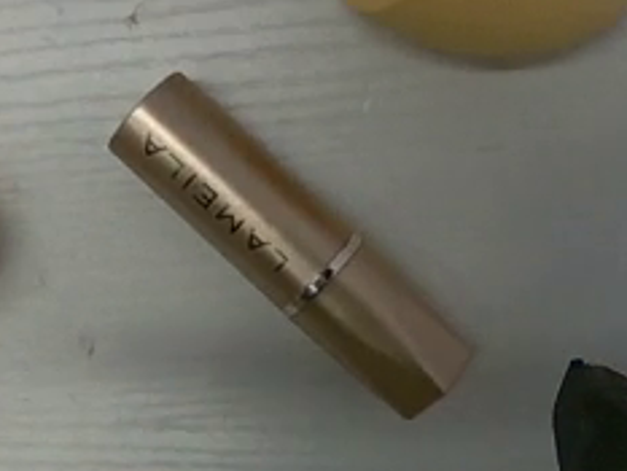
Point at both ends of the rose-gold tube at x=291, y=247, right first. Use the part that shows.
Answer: x=444, y=394 and x=139, y=101
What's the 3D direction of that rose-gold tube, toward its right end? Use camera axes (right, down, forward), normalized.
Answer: x=0.72, y=0.69, z=0.02
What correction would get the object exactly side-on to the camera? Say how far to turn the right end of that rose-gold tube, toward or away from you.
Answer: turn it 1° toward me
